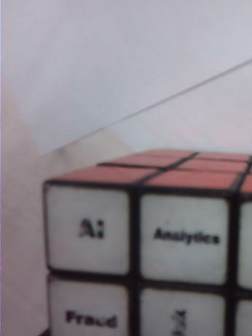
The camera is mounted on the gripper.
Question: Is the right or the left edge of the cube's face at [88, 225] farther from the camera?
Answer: the left edge

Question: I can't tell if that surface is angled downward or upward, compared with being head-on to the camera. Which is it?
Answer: downward

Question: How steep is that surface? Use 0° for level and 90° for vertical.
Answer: 4°

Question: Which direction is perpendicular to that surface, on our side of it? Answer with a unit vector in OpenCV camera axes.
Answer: [-0.40, 0.17, -0.90]

